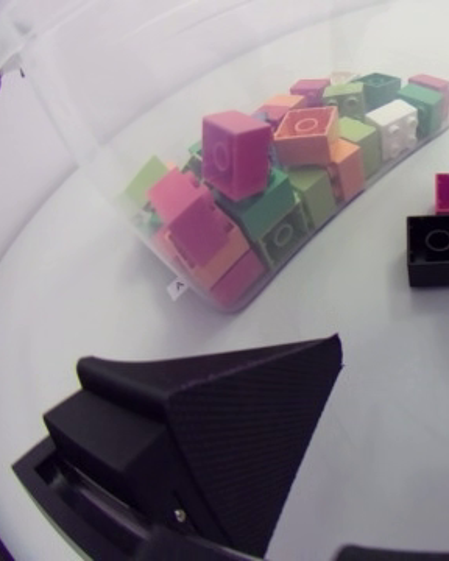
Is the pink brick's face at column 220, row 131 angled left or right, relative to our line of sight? right
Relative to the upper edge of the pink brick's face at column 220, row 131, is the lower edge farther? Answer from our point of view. yes
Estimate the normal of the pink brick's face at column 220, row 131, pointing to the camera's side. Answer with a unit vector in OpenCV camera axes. [0.53, 0.57, -0.62]
